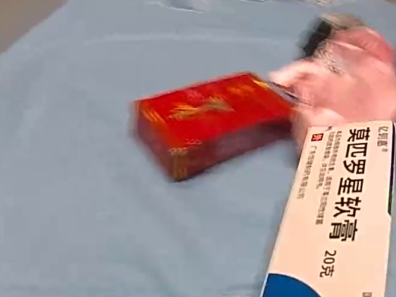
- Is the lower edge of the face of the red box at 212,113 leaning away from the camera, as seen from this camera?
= no
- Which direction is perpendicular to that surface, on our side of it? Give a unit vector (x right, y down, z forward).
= x=0.04, y=-0.76, z=-0.65
